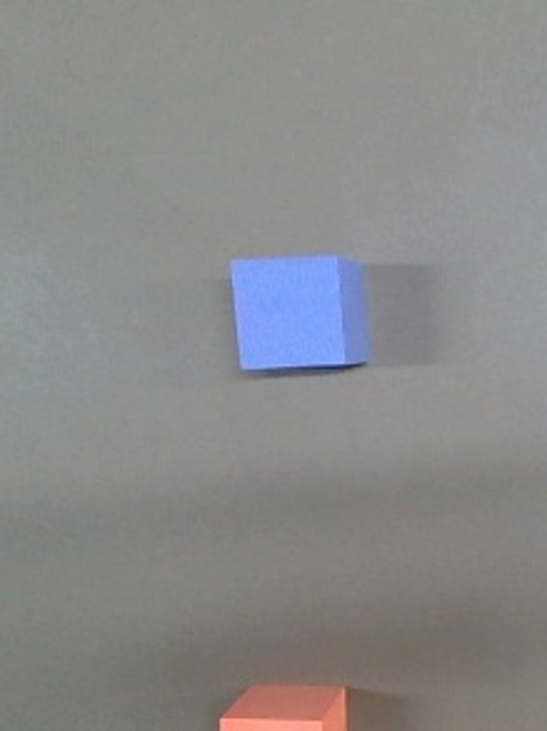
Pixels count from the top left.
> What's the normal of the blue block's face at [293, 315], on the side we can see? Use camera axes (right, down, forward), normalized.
[-0.31, 0.02, -0.95]
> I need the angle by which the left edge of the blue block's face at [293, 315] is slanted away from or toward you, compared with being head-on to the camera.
away by 17°
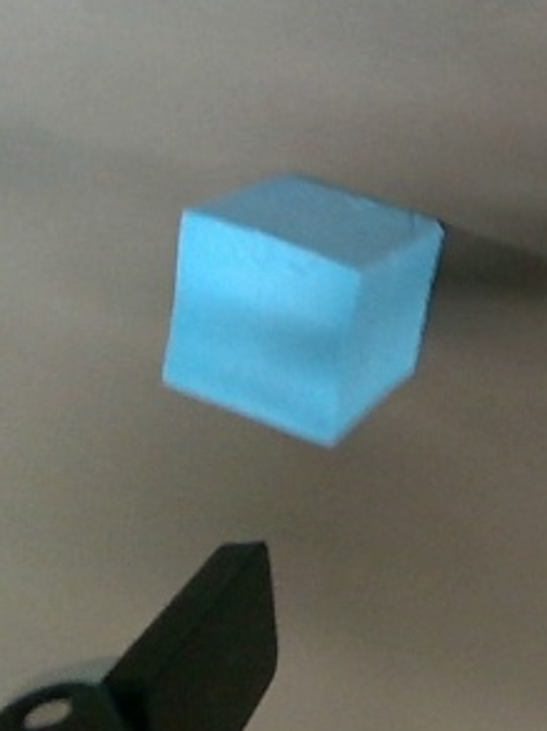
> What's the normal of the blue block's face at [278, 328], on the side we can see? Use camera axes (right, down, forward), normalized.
[-0.50, 0.32, -0.81]
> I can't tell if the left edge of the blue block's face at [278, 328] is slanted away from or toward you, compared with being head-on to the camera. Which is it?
away
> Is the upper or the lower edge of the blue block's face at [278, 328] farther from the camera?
lower
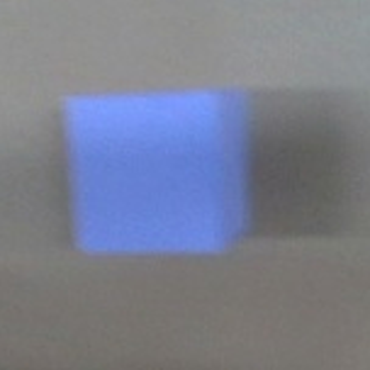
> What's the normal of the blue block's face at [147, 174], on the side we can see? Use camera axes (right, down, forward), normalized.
[-0.24, 0.09, -0.97]
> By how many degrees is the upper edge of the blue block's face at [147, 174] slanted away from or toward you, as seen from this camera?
toward by 5°
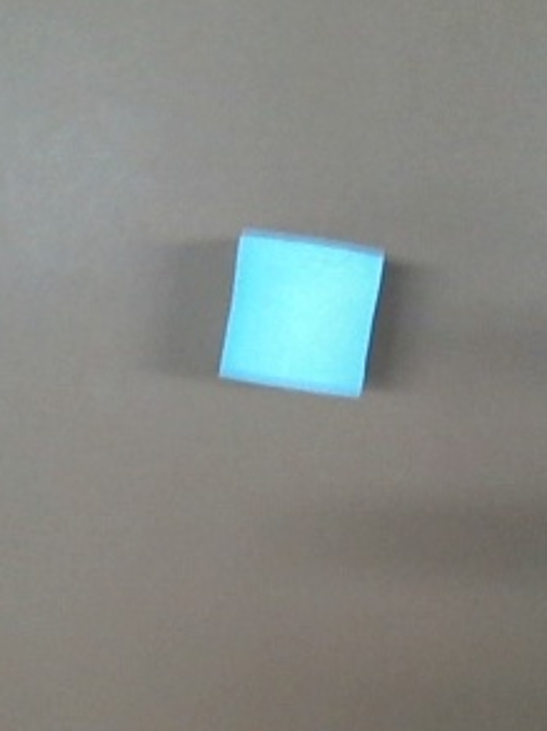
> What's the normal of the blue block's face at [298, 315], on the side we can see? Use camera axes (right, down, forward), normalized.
[-0.03, 0.17, -0.98]
